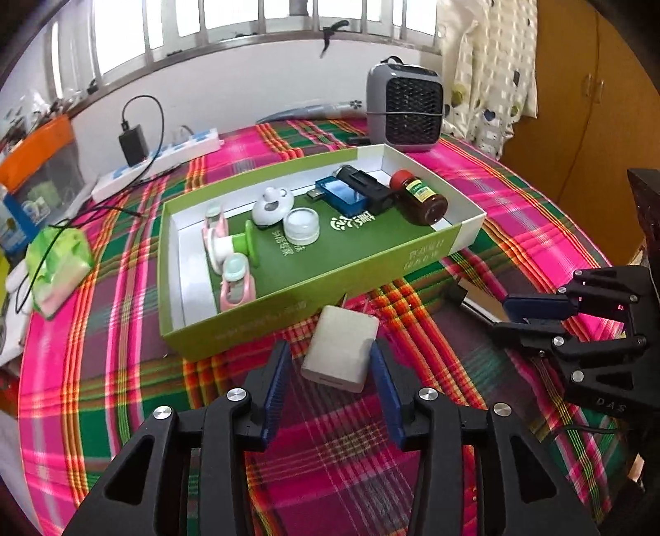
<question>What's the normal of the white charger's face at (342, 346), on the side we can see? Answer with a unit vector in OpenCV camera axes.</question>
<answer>(0.03, -0.65, -0.76)</answer>
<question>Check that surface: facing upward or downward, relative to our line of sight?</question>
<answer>up</answer>
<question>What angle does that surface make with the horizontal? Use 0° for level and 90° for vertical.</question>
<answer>2 deg</answer>
